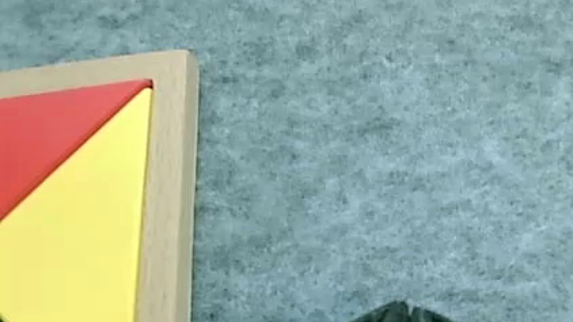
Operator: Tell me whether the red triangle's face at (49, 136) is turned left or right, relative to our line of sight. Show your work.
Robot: Normal (right, down, forward): (-0.28, -0.44, -0.85)
Result: Left
